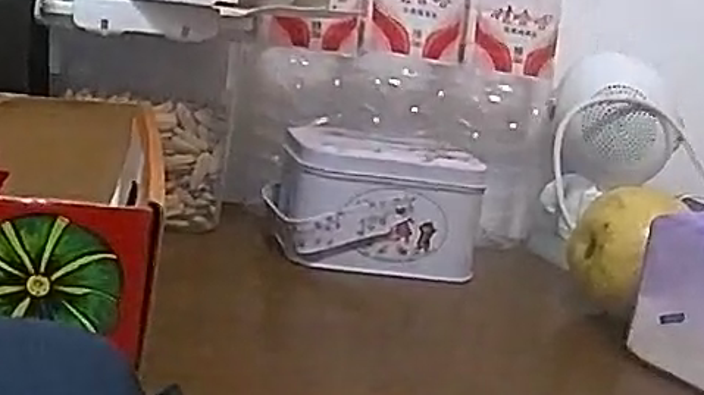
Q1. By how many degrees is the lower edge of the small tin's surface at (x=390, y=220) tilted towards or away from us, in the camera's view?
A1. away from us by 11 degrees

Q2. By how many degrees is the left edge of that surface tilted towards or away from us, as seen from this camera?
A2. towards us by 17 degrees

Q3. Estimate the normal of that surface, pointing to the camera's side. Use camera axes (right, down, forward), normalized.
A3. [0.26, 0.16, -0.95]

